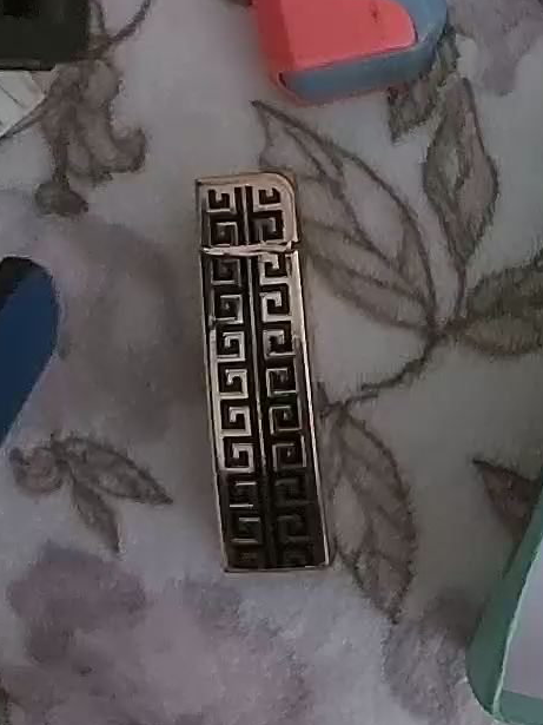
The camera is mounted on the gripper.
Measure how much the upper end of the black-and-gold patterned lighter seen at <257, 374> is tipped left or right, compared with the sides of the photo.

4 deg left

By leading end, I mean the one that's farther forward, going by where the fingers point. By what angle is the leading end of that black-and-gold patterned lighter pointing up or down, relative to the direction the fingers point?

48 deg up

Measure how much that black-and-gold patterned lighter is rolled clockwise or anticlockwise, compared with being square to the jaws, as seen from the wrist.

7 deg anticlockwise

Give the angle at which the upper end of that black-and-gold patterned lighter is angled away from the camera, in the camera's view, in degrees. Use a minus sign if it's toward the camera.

2

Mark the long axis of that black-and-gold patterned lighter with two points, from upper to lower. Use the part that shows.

<246, 173> and <275, 573>

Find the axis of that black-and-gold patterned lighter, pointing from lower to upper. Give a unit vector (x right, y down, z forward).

[-0.06, -1.00, 0.05]

